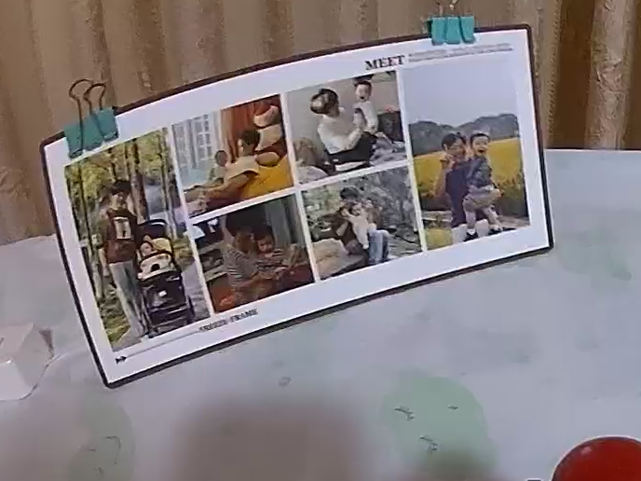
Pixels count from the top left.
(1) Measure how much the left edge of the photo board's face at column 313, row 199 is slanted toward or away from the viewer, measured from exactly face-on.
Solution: toward the viewer by 3 degrees
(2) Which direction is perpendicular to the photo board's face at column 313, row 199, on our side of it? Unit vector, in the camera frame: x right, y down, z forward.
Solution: x=0.08, y=0.16, z=-0.98
